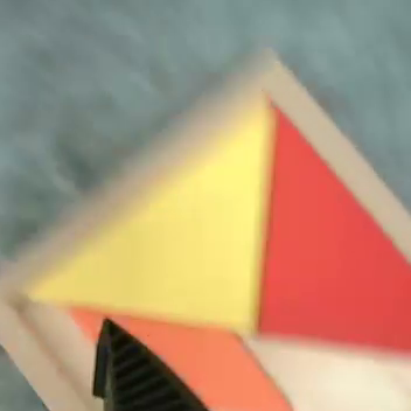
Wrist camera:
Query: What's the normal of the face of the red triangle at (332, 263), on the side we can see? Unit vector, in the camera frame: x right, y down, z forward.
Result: x=0.27, y=-0.15, z=-0.95
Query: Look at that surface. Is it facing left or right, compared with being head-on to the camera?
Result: right
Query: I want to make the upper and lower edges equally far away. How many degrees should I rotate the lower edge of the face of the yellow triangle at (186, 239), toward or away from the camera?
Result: turn it away from the camera by 5 deg
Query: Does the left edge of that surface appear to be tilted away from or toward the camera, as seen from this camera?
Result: toward
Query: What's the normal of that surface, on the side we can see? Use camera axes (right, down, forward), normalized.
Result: x=0.28, y=-0.14, z=-0.95
